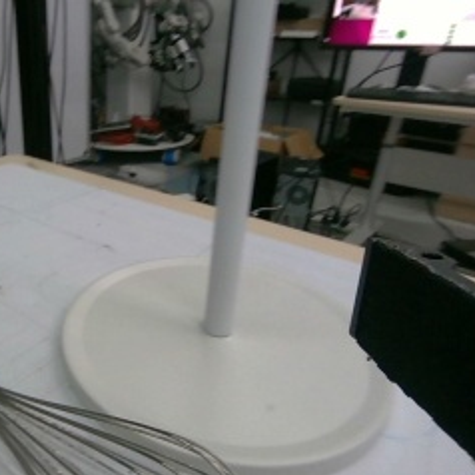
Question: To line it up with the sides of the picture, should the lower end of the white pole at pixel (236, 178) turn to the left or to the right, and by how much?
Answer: Turn it right by 6°.

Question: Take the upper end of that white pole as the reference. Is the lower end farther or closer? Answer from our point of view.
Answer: Farther.

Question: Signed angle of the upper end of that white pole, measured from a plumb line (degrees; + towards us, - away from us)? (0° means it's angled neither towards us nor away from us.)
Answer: 0

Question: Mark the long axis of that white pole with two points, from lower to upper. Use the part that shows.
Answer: (218, 336) and (255, 0)

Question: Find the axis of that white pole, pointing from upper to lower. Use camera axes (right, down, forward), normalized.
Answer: (-0.10, 0.92, 0.39)

